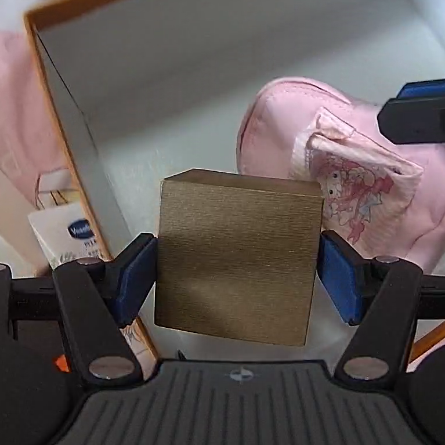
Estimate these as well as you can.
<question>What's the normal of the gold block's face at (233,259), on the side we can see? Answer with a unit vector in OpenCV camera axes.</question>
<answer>[-0.22, 0.16, -0.96]</answer>
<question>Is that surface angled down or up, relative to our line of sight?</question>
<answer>down</answer>
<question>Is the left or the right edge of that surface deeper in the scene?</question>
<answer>left</answer>
